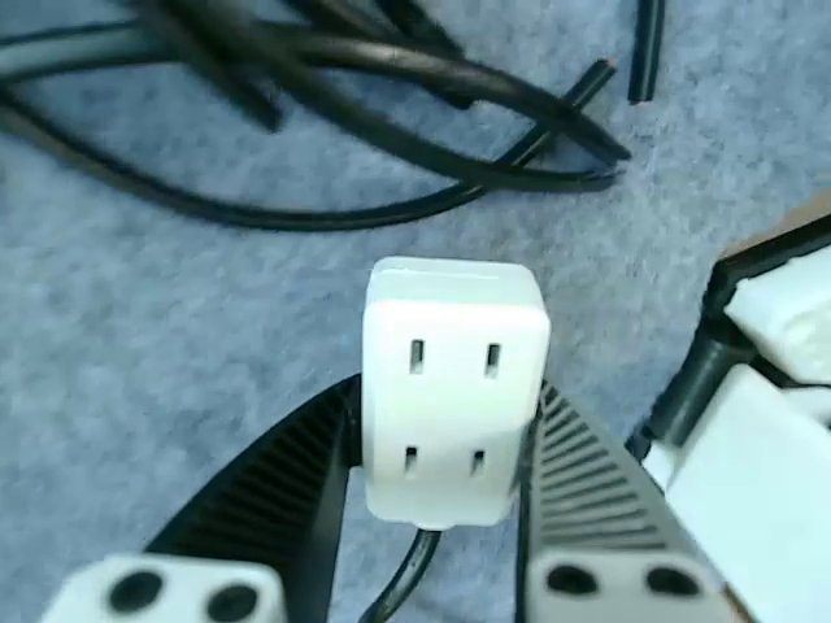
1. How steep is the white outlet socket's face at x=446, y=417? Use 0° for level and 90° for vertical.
19 deg
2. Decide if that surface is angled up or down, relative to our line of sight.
down
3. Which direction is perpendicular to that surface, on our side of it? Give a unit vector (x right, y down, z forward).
(-0.04, 0.47, -0.88)
